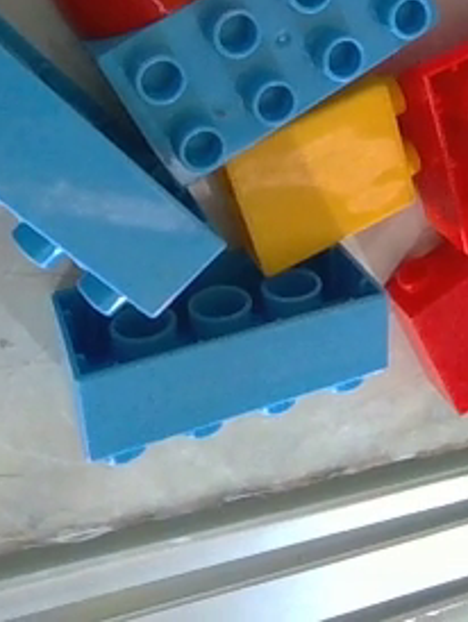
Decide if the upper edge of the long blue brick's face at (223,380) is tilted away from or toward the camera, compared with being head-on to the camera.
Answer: toward the camera
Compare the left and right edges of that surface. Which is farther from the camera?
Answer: the right edge
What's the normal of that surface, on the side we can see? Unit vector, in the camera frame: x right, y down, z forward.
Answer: (0.31, 0.47, -0.82)
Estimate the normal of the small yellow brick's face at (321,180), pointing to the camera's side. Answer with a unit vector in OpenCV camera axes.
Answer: (0.32, 0.50, -0.81)
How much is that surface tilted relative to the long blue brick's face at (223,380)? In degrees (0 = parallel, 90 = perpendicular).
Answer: 2°
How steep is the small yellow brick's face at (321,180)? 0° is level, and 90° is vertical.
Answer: 0°
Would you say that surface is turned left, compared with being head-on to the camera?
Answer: nope
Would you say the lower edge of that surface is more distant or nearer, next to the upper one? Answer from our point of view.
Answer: more distant
